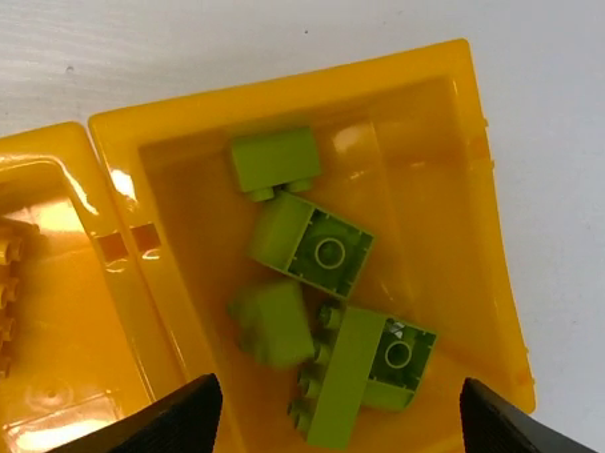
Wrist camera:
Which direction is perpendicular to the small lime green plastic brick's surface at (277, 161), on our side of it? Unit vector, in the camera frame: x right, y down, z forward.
(0.27, 0.18, -0.94)
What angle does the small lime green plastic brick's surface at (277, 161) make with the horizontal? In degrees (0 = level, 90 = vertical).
9 degrees
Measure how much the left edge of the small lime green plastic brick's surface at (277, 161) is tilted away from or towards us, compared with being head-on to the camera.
Towards by 13 degrees
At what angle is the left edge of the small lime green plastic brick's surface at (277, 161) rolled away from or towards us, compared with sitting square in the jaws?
Towards by 22 degrees
